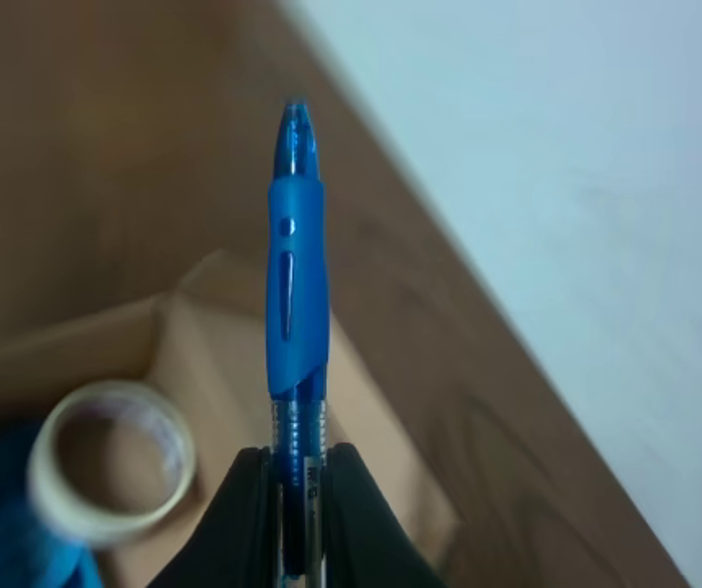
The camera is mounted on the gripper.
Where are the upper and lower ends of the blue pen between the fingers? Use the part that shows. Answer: 295,103 and 302,584
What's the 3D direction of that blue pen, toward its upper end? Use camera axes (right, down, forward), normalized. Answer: [-0.03, -0.98, 0.19]
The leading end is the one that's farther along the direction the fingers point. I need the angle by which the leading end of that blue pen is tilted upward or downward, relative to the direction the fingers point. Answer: Up by 54°.
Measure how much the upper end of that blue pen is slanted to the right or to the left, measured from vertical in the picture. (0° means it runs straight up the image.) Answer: Left by 1°.
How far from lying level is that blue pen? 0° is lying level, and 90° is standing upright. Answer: 23°.
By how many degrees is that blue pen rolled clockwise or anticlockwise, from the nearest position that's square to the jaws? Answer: Anticlockwise by 2°.
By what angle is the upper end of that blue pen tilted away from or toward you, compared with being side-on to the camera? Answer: Away by 8°.
